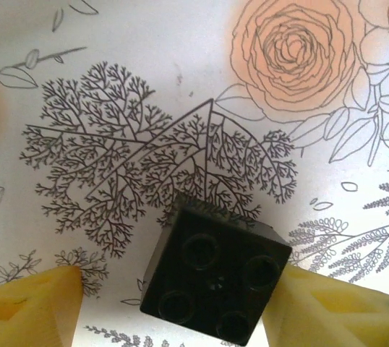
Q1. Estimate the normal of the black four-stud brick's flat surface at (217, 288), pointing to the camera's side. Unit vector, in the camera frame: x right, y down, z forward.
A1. x=0.07, y=0.10, z=-0.99

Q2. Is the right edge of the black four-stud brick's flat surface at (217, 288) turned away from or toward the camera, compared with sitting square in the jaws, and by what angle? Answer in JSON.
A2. {"direction": "toward", "degrees": 2}

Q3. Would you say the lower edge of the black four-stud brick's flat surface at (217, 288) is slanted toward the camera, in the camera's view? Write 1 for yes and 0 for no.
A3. 0

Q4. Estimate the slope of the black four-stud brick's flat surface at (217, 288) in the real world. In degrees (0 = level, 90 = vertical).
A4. 4°

